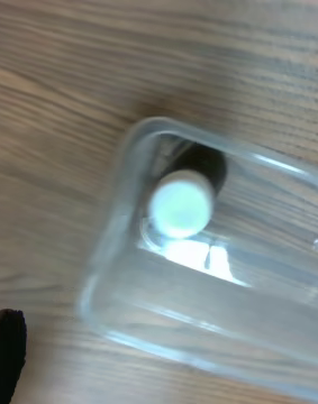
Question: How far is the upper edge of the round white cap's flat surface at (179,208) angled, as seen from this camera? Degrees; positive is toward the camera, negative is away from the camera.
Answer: 20

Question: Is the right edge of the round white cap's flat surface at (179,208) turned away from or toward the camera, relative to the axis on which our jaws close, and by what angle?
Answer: toward the camera by 2°

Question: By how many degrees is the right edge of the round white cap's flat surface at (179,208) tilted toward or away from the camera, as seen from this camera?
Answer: toward the camera by 5°

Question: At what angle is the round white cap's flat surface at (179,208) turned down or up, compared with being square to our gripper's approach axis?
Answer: up by 7°

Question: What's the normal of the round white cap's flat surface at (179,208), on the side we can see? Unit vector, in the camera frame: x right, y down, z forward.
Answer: [-0.14, 0.33, -0.94]

